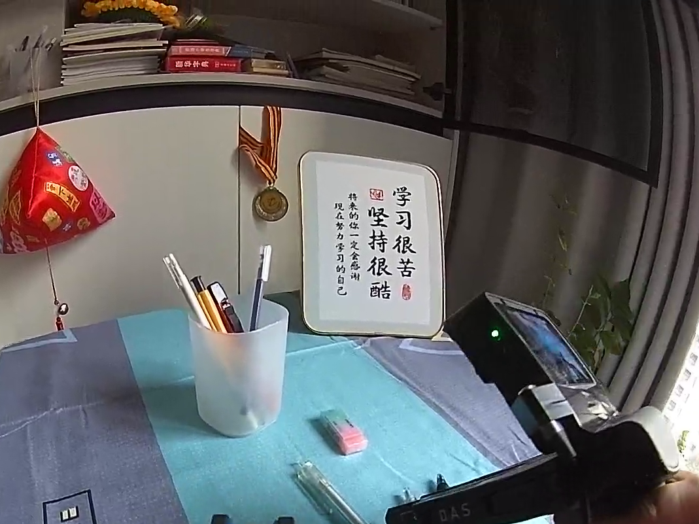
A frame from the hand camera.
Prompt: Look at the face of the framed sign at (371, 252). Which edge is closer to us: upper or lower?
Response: the lower edge

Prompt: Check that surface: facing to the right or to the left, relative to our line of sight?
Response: to the right

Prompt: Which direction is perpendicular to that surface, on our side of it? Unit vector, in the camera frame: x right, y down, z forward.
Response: [0.29, -0.15, -0.95]

